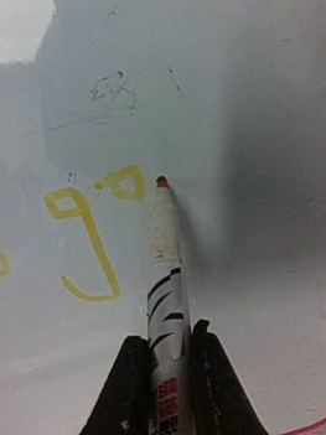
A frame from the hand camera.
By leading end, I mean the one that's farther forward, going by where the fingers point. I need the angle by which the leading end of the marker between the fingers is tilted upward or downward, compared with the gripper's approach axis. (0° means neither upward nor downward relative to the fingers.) 1 deg down
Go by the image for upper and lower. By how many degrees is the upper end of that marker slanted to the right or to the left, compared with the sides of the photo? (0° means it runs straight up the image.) 1 deg left
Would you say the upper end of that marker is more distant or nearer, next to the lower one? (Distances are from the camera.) More distant
